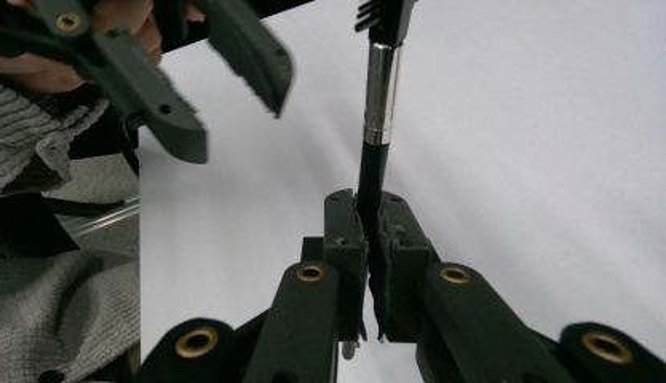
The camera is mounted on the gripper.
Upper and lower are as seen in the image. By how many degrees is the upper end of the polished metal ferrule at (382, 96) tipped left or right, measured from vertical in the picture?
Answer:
7° right.
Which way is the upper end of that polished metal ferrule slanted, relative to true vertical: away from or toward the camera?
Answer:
Away from the camera.
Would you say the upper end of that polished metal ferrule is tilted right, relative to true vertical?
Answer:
Yep.
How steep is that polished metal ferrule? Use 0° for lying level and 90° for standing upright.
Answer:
71°.
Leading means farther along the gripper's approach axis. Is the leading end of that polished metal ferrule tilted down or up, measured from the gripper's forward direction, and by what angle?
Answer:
70° down.
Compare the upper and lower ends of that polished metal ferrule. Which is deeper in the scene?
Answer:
The lower end.
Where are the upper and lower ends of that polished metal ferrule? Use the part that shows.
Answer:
(388, 44) and (376, 144)
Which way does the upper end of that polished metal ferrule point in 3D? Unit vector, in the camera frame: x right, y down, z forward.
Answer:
x=0.02, y=-0.79, z=-0.61
